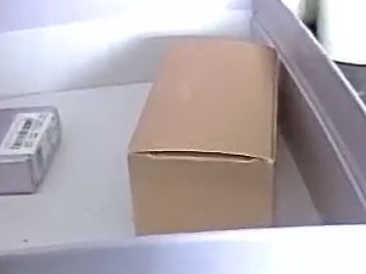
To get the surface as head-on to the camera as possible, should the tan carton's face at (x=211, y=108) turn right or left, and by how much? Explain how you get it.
Normal (right, down, forward): [-0.05, -0.89, -0.45]
Result: Turn it right by 4°.

